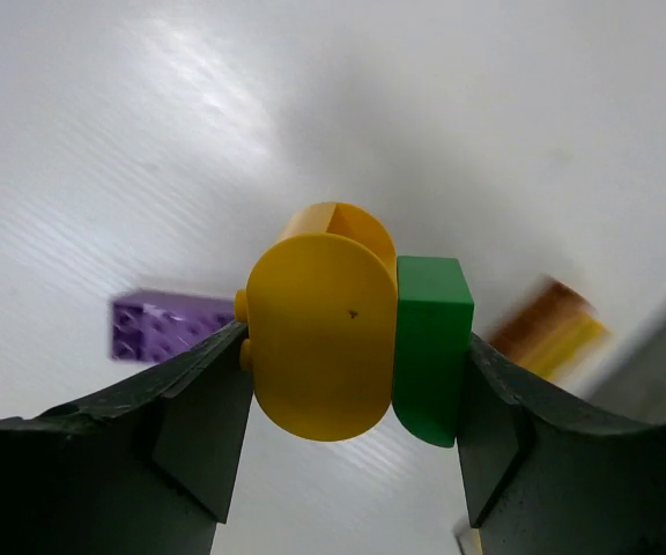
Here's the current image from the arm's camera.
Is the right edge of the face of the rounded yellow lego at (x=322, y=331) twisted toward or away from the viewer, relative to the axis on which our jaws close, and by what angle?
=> Toward by 1 degree
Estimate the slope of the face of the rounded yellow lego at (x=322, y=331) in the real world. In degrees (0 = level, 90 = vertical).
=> 10 degrees
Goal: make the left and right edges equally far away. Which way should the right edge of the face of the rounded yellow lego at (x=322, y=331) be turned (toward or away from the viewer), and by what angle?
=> Turn it away from the viewer by 8 degrees
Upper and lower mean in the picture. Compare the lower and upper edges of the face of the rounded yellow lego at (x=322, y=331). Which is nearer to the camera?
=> Upper
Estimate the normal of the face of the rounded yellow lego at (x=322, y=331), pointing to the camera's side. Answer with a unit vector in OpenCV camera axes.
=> (-0.11, 0.36, -0.93)
